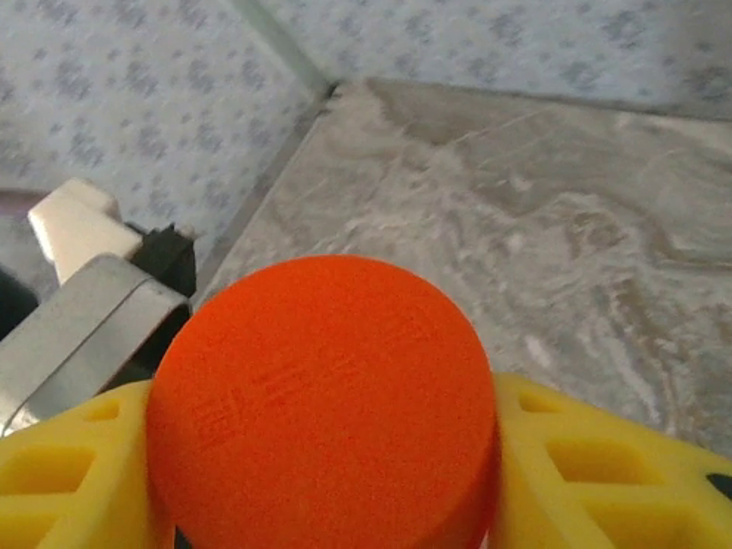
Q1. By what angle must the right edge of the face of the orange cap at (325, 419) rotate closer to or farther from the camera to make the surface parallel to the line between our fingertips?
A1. Turn it farther from the camera by 5°.

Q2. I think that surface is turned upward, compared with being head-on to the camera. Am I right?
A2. Yes.

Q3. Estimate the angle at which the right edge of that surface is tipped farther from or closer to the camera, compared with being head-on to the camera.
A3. Closer by 5°.

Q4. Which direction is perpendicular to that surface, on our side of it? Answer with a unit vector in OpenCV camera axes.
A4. x=-0.03, y=-0.51, z=-0.86

